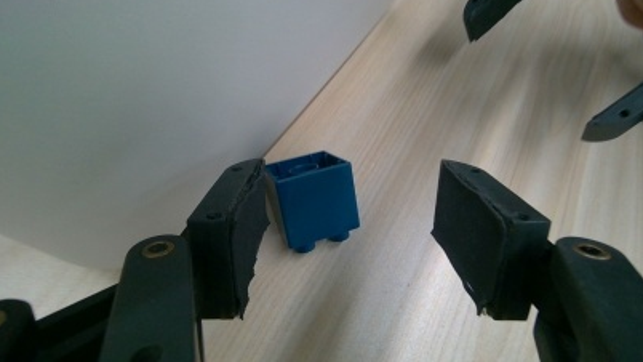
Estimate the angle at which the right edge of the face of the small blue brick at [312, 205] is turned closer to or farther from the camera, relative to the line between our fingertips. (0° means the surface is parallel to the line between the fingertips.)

14° farther from the camera

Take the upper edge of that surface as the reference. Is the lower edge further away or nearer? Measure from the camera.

further away

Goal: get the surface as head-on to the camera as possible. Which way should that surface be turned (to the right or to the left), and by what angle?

turn it 13° to the left

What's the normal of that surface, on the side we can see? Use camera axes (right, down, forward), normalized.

[0.24, 0.26, -0.94]

